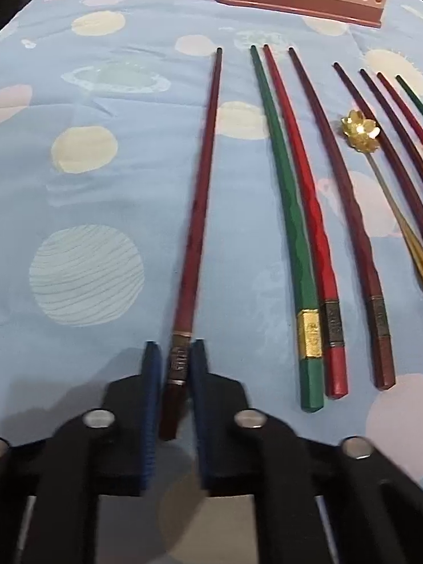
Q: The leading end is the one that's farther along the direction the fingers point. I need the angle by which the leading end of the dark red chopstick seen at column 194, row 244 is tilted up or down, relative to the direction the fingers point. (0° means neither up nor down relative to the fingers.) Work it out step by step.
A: Ends: upper column 219, row 48; lower column 166, row 440
Axis, lower to upper (right, down, forward): (0.10, -0.91, 0.39)
Fingers: (-0.11, -0.33, 0.94)
Result: up by 49 deg
